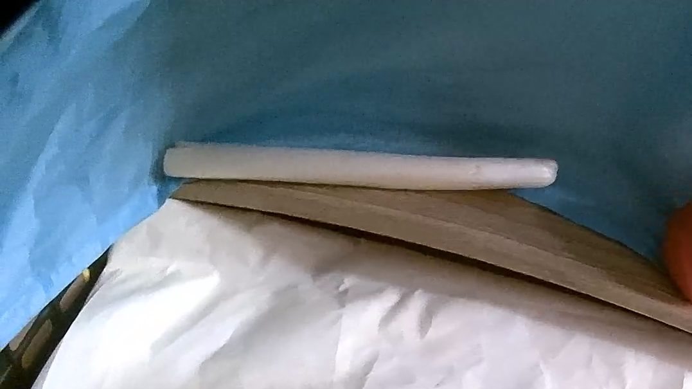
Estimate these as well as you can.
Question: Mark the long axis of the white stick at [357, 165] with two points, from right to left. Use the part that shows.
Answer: [552, 190] and [163, 171]

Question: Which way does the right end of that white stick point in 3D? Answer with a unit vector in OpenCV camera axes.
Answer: (1.00, 0.08, 0.00)

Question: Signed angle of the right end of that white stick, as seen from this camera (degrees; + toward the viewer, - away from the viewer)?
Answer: -1

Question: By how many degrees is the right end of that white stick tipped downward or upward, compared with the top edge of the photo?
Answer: Down by 3°.

